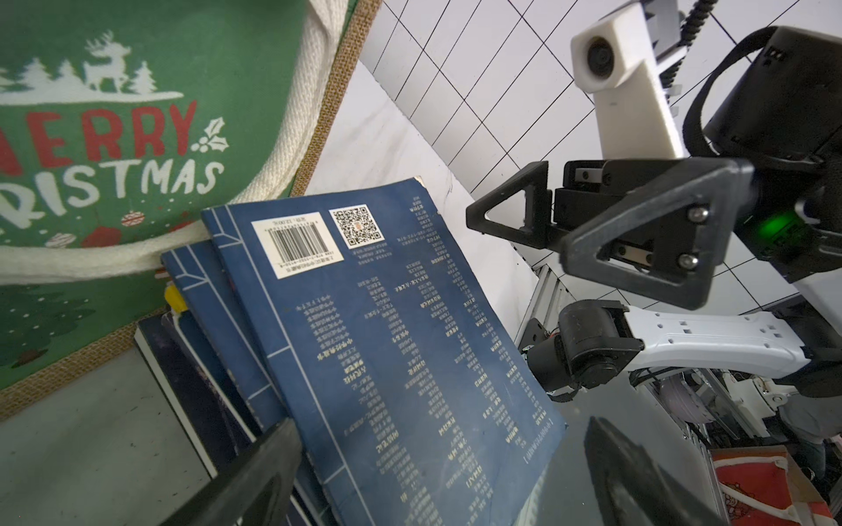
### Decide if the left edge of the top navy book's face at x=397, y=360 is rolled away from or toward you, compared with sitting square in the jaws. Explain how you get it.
Normal (right, down, forward): x=0.49, y=-0.46, z=-0.75
Line between the fingertips: x=1.00, y=0.00, z=-0.05
Result: Toward

